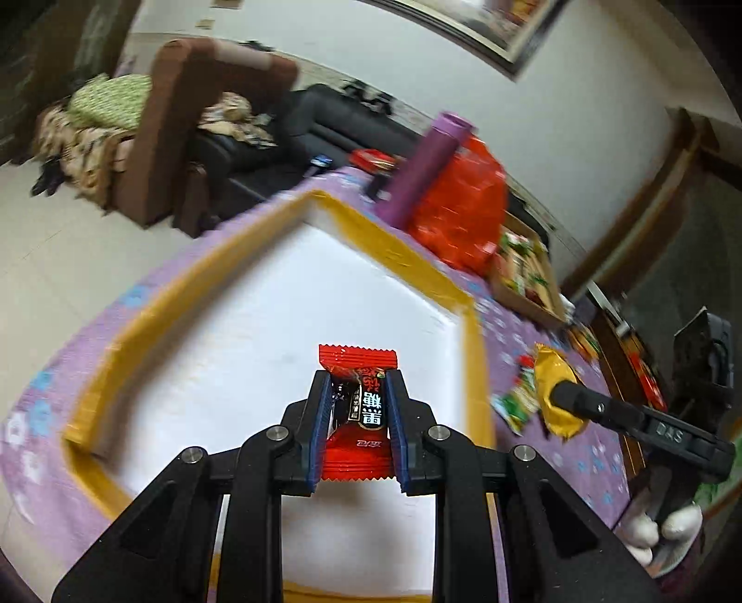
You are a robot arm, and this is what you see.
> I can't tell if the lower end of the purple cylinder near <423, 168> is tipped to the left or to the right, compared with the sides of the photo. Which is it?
left
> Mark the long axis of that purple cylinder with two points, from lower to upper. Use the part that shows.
<387, 223> and <458, 115>
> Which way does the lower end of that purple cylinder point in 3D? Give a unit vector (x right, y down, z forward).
[-0.51, 0.73, 0.46]
